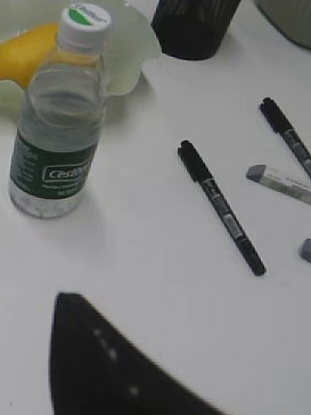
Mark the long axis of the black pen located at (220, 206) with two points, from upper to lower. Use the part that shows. (181, 142) and (262, 274)
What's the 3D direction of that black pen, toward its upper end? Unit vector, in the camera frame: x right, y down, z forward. (-0.36, -0.76, 0.53)
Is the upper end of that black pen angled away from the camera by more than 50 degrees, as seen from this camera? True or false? False
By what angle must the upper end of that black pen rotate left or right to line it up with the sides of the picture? Turn it right by 32 degrees
